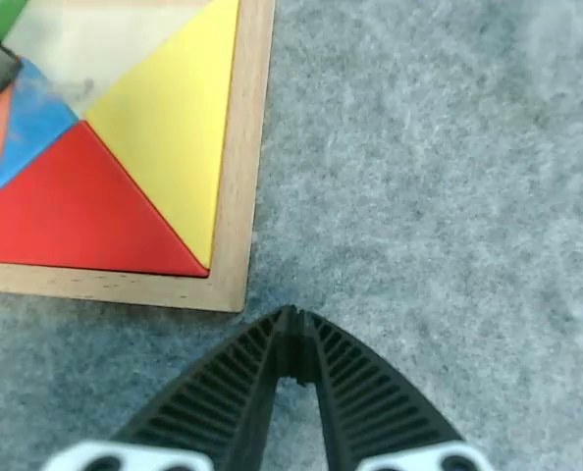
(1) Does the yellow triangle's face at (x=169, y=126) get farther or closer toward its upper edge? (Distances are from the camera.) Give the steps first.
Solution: Normal (right, down, forward): x=-0.15, y=-0.15, z=-0.98
Result: Farther.
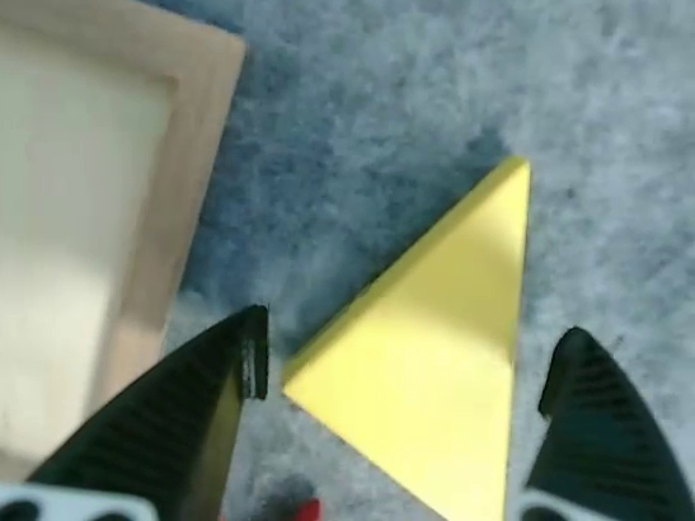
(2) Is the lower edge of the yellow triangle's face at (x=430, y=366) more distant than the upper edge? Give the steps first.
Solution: Normal (right, down, forward): x=0.06, y=0.41, z=-0.91
Result: Yes.
